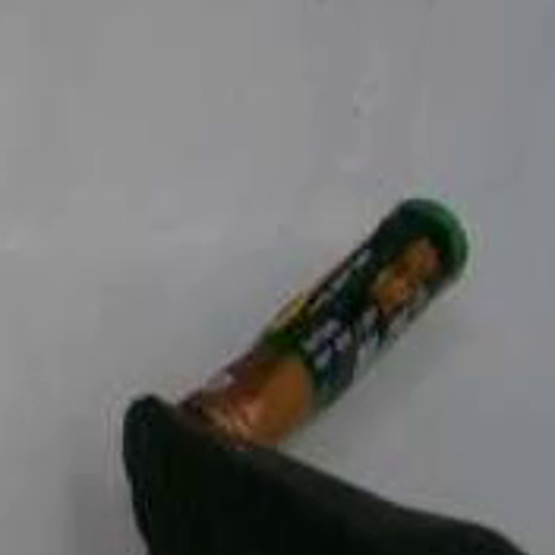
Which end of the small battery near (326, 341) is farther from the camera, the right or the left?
The right end
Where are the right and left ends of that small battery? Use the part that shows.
(456, 217) and (210, 451)
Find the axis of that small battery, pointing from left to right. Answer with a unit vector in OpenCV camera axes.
[0.54, -0.43, 0.72]
